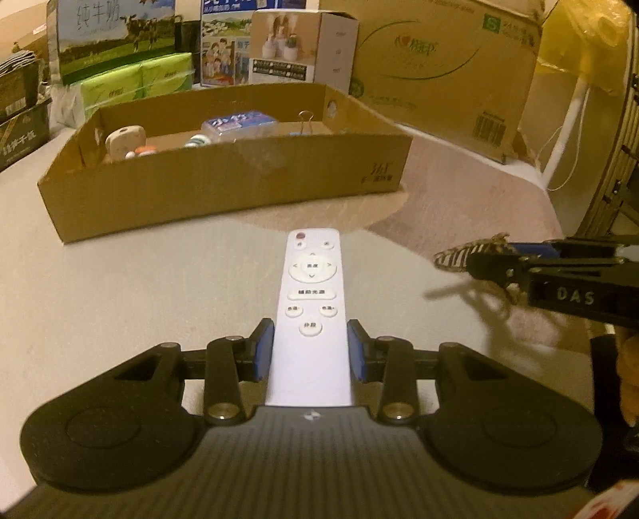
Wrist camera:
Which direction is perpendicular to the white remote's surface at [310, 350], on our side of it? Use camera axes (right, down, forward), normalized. (-0.02, -0.79, -0.61)
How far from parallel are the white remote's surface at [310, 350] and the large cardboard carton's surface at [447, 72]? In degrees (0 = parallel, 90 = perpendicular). 87 degrees
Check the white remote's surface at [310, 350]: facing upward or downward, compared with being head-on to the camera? Up
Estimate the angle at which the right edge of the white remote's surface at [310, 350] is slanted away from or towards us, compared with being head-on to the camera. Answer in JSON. {"direction": "towards", "degrees": 3}
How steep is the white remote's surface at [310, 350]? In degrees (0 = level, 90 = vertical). 11 degrees
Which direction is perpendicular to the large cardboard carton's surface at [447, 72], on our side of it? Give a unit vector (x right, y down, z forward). (-0.47, 0.59, -0.66)
